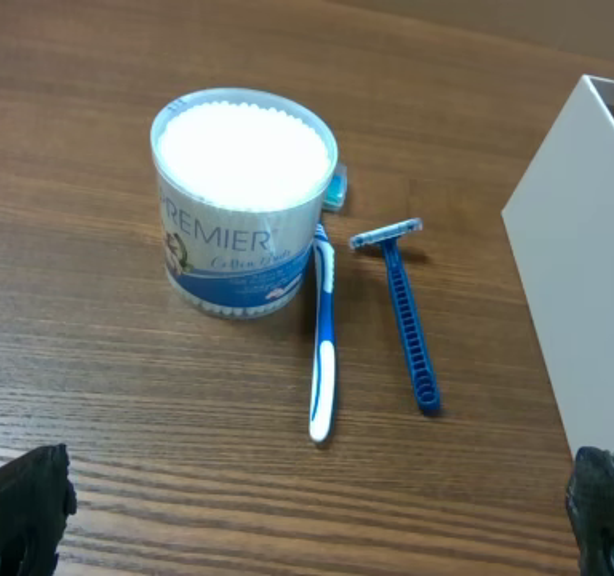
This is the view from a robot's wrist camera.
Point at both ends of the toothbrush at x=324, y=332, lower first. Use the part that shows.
x=323, y=442 and x=325, y=224

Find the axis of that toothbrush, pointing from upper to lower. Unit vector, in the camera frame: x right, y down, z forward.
(-0.03, 0.79, -0.61)

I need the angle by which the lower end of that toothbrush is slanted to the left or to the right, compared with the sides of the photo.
0 degrees

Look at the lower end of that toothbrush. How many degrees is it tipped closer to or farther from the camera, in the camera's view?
34 degrees closer

